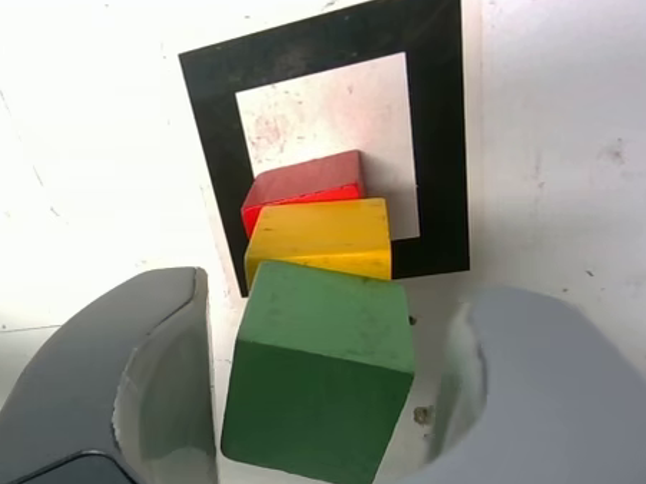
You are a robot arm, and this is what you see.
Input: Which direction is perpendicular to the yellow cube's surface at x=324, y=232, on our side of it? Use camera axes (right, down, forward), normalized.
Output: x=-0.09, y=-0.90, z=-0.43
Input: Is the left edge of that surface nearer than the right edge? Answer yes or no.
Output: No.
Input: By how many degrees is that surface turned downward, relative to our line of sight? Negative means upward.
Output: -65
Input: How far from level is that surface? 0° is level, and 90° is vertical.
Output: 88 degrees.
